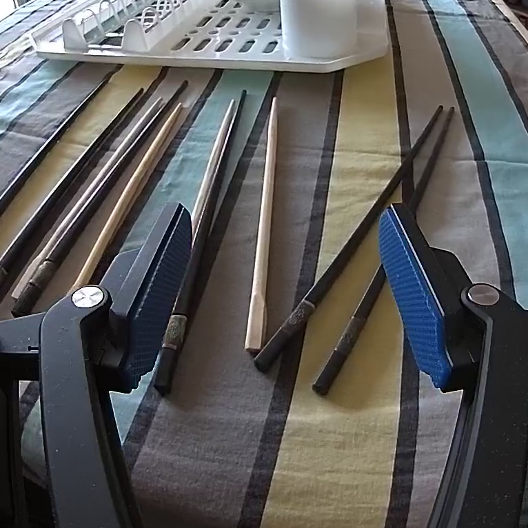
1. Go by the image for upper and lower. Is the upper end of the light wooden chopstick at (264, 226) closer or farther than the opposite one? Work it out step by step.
Ends: upper (276, 97); lower (253, 354)
Axis, lower to upper (right, down, forward): x=0.07, y=-0.82, z=0.57
Result: Farther
